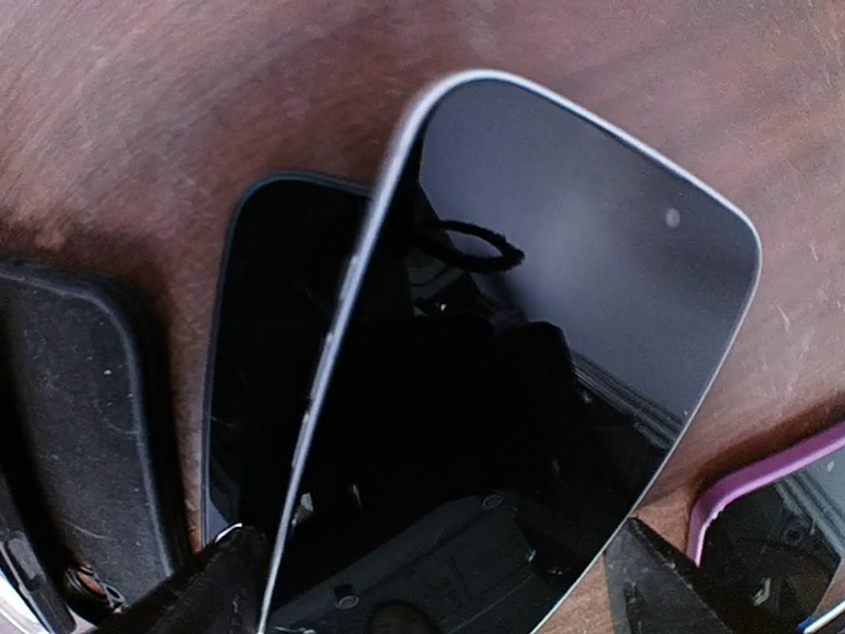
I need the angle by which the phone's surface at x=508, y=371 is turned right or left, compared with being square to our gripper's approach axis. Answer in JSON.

{"direction": "right", "degrees": 4}

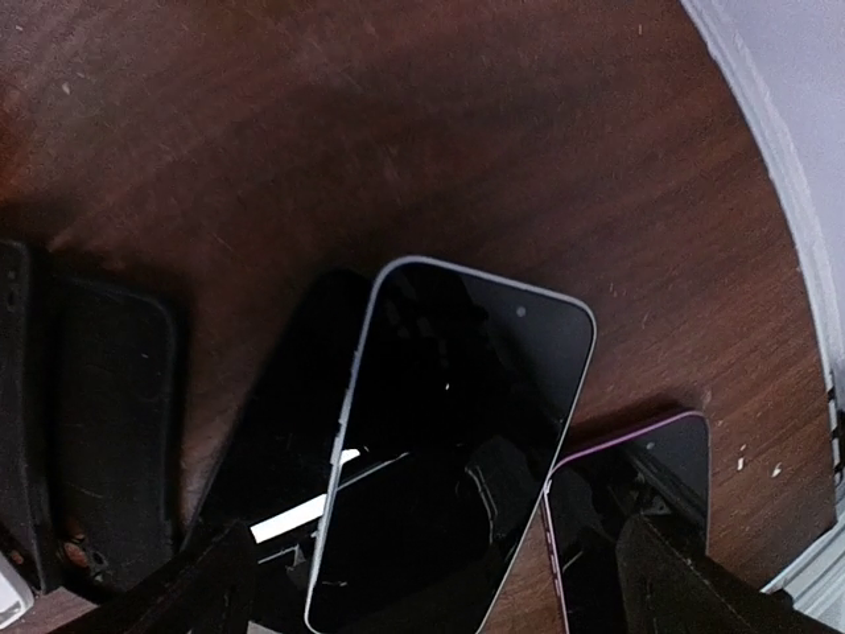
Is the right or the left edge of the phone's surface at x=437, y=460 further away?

The right edge.

